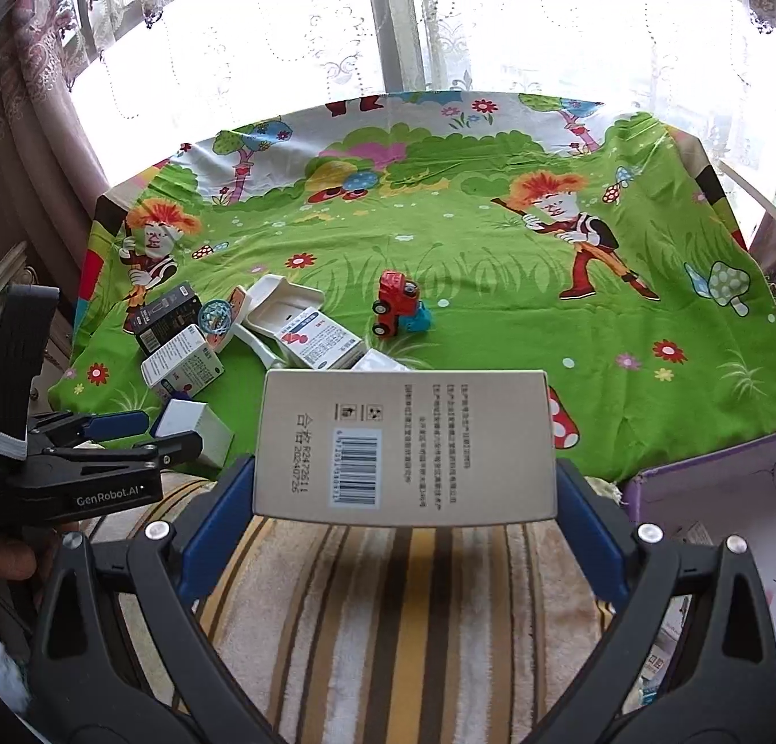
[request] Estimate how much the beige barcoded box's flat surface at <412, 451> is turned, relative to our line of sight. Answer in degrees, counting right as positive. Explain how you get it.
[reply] Normal (right, down, forward): (-0.06, -0.37, -0.93)
Result: 0
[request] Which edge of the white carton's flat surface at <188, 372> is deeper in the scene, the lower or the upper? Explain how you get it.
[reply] Normal (right, down, forward): (0.70, 0.50, -0.50)
Result: the lower edge
